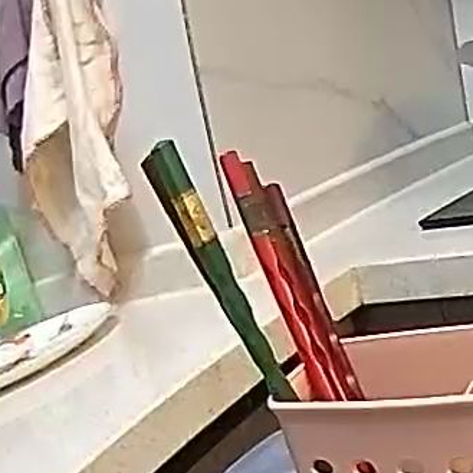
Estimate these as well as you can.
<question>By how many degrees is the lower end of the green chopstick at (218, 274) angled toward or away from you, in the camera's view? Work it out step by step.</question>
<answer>Ends: lower (288, 403); upper (153, 145)
Axis, upper to lower (right, down, forward): [0.47, 0.88, 0.10]
Result: 8 deg away from me</answer>
